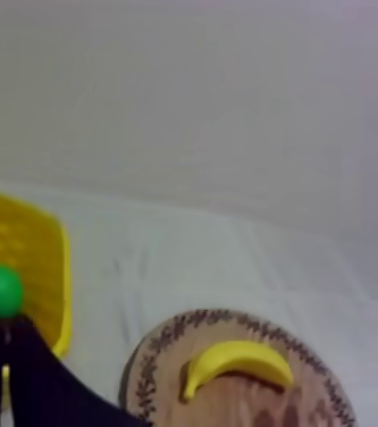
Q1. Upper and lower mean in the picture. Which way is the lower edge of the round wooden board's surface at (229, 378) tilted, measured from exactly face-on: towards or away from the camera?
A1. towards

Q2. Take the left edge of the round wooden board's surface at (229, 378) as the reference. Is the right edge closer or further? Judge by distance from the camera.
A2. further

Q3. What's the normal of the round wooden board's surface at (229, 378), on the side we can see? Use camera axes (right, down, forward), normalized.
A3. x=0.36, y=-0.81, z=-0.46

